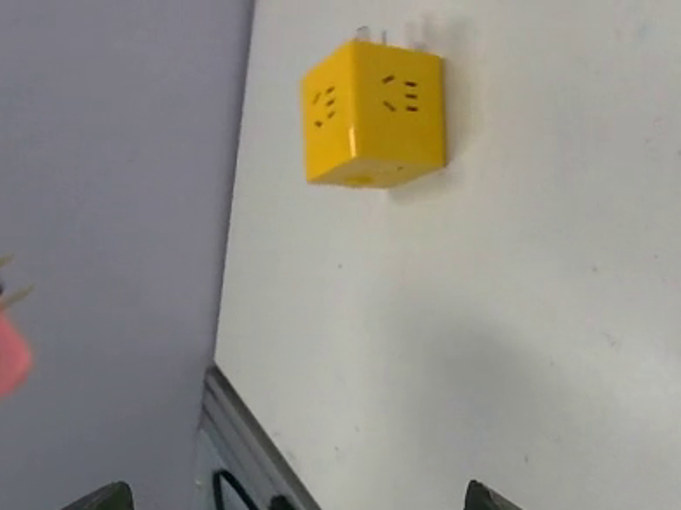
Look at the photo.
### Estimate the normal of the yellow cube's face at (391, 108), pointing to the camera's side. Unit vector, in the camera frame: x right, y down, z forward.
[0.47, -0.09, -0.88]

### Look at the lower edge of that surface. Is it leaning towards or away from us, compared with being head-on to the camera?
towards us

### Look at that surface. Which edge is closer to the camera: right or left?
the left edge

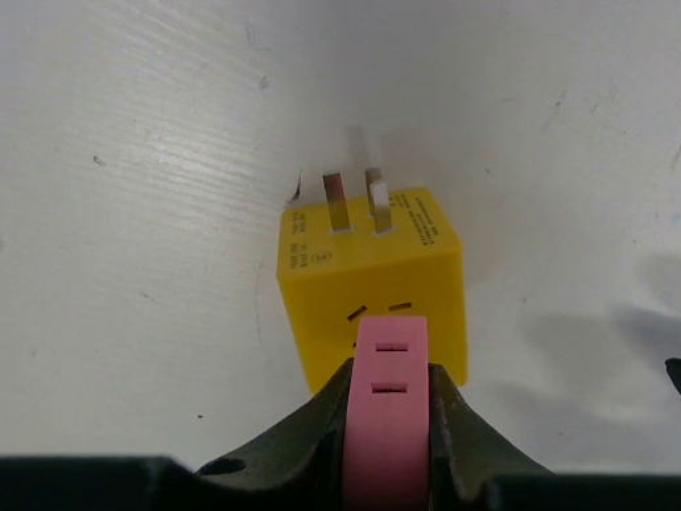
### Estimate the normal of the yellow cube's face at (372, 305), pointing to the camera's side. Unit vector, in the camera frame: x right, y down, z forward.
[0.07, 0.43, -0.90]

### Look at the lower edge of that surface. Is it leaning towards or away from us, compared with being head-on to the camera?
away from us

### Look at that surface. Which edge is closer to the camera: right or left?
the left edge

